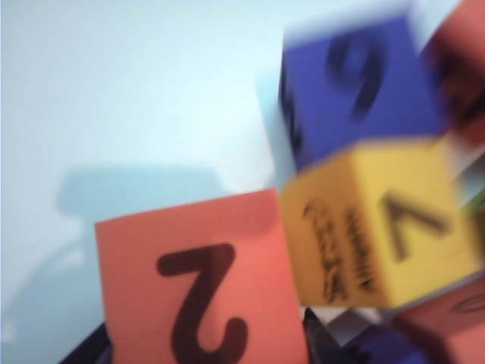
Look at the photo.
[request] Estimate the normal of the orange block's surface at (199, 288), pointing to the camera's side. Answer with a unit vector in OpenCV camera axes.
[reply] x=0.14, y=-0.15, z=-0.98
